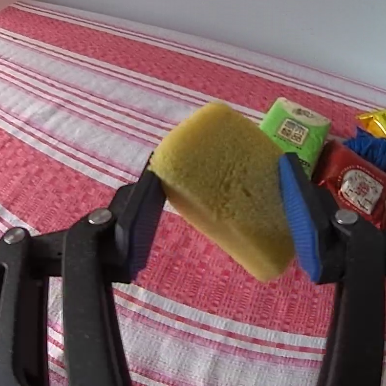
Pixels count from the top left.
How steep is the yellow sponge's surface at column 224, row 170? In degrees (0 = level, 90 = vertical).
15 deg.
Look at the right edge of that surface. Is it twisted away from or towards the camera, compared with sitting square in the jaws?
Away from the camera.
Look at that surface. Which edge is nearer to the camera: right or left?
The left edge.
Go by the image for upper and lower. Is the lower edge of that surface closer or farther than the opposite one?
Closer.
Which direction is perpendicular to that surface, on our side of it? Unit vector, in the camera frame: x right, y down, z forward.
(0.18, -0.29, -0.94)
